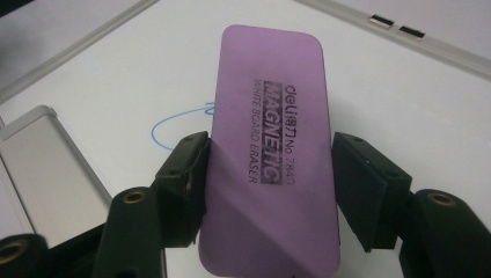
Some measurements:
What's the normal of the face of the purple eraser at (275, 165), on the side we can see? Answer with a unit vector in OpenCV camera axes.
x=0.05, y=-0.34, z=-0.94
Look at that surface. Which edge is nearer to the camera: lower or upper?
lower
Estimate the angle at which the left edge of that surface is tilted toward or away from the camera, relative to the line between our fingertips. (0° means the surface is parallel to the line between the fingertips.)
toward by 2°
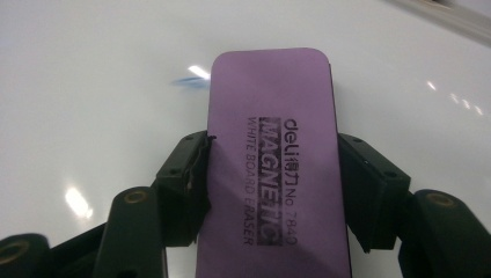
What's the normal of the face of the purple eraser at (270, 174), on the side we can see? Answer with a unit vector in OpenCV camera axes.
x=-0.09, y=-0.25, z=-0.96
